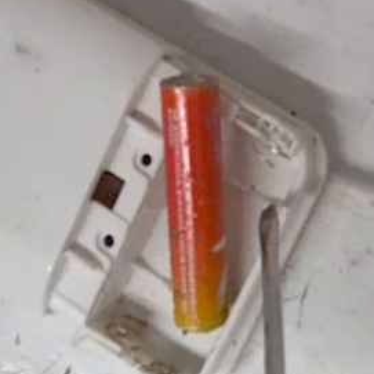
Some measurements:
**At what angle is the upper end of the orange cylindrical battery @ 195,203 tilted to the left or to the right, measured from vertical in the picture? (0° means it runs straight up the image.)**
3° left

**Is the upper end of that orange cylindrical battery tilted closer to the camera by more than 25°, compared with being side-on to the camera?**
no

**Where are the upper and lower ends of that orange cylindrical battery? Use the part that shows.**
189,74 and 201,332

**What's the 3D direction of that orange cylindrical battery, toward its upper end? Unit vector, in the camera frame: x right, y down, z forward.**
[-0.05, -0.97, -0.23]

